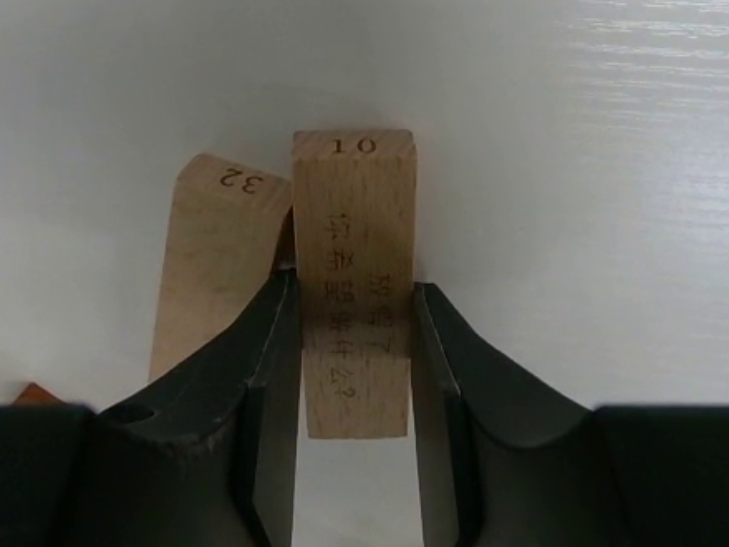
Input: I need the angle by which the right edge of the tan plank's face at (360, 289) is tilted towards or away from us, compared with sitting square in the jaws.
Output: 1° towards
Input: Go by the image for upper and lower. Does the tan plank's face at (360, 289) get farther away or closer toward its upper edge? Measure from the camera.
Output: closer
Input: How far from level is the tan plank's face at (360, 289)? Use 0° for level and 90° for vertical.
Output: 10°
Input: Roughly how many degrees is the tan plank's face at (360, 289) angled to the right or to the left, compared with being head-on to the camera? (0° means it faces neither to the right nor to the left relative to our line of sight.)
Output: 2° left
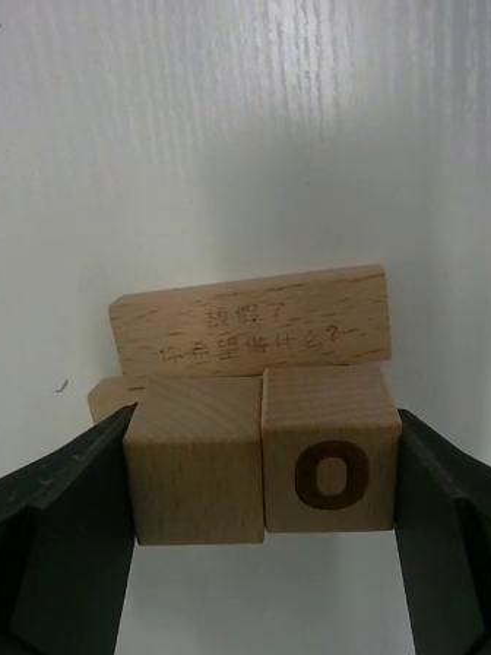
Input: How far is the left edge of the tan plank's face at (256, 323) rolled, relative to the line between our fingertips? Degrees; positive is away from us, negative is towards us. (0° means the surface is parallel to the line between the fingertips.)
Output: 2
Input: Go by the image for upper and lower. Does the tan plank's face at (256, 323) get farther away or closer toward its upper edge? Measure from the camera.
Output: closer
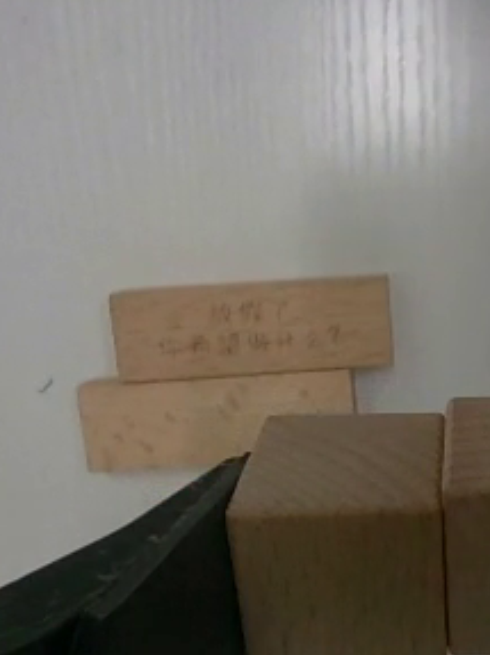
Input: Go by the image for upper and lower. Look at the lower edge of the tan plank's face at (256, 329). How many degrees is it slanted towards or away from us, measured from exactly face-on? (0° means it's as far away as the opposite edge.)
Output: 5° away
